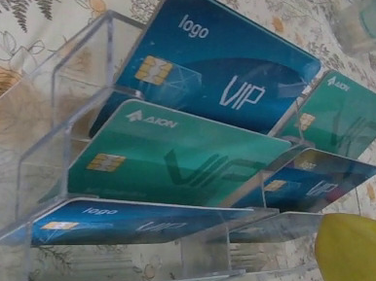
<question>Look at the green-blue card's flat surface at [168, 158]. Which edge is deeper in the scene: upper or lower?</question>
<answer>lower</answer>
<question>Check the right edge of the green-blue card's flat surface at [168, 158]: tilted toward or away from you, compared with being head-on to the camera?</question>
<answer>away</answer>
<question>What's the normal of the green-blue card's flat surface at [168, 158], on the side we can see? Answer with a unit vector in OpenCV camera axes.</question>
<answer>(0.40, 0.75, -0.53)</answer>
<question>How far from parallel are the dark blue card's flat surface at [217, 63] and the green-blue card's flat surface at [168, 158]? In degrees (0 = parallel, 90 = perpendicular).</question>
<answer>10°</answer>
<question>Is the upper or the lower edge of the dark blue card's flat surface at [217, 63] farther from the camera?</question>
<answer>lower</answer>
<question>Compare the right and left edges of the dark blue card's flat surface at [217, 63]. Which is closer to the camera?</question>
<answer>left</answer>
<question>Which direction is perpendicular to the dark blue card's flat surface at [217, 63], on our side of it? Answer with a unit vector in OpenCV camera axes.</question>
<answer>(0.50, 0.63, -0.60)</answer>
